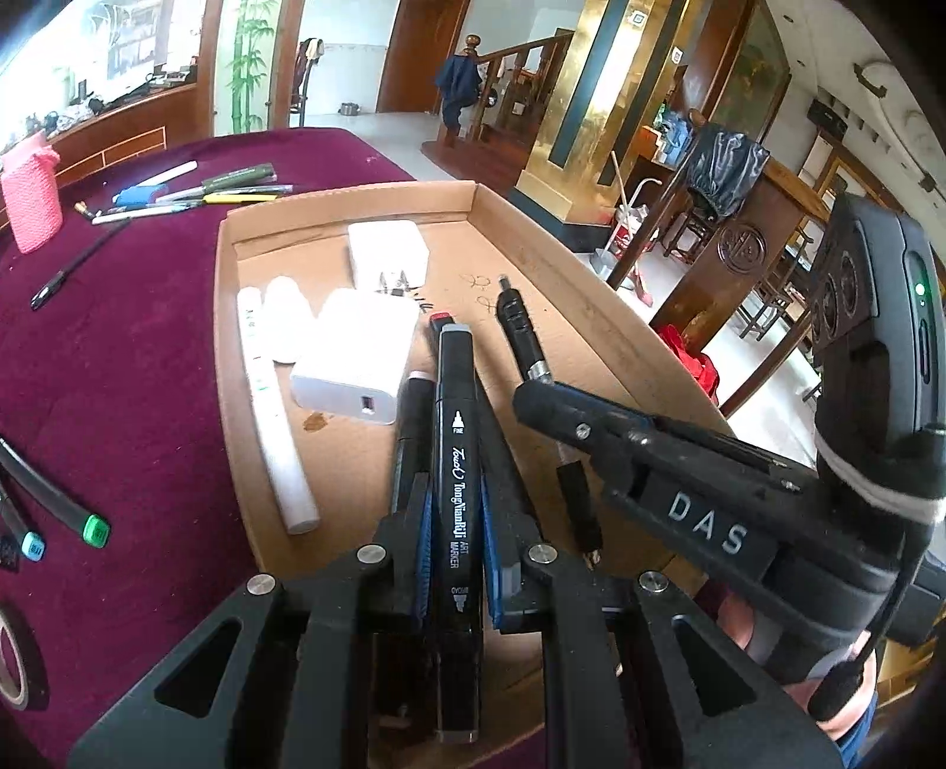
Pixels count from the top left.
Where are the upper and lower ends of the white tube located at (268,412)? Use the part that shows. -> (246,288) and (305,533)
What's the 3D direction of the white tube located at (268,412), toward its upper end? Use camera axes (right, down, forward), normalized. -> (-0.48, -0.77, 0.42)
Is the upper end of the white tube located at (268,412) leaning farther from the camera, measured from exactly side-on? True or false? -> true
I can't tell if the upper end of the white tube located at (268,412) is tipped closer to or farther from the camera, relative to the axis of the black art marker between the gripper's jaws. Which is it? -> farther from the camera
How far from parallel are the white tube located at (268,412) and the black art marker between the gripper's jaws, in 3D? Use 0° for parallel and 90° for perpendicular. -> 27 degrees
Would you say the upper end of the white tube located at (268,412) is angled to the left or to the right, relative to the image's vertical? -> to the left
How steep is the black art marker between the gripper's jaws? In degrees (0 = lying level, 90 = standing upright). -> 11 degrees
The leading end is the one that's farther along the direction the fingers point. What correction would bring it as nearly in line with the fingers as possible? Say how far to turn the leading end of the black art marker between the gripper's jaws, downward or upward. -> turn it 49 degrees downward
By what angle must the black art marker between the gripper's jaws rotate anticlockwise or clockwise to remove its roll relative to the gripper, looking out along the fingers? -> turn it 1 degree clockwise
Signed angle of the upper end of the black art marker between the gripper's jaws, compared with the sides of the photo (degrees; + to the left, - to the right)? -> 1
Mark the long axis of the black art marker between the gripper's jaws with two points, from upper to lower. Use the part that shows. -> (453,323) and (460,742)
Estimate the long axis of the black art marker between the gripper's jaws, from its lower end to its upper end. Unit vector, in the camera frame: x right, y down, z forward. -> (-0.04, -0.90, 0.44)
